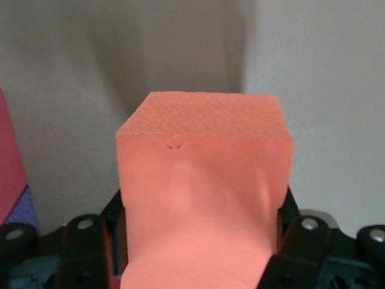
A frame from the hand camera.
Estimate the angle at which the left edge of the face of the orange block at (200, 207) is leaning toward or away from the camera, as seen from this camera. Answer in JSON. {"direction": "away", "degrees": 5}
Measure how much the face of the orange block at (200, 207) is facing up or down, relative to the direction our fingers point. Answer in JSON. {"direction": "down", "degrees": 7}
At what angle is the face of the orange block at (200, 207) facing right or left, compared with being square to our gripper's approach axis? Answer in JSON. {"direction": "none", "degrees": 0}
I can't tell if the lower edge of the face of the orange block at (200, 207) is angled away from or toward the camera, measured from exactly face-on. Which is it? away
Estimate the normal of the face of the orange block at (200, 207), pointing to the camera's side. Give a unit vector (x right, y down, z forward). (-0.09, 0.40, -0.91)
